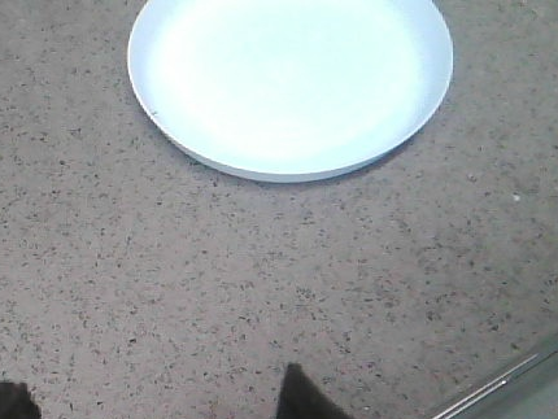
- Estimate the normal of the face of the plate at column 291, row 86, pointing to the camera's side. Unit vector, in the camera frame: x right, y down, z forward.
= (0.08, -0.58, -0.81)
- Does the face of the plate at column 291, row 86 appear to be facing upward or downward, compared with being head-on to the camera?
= up
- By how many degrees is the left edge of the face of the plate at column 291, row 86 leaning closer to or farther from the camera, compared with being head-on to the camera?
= closer by 6 deg
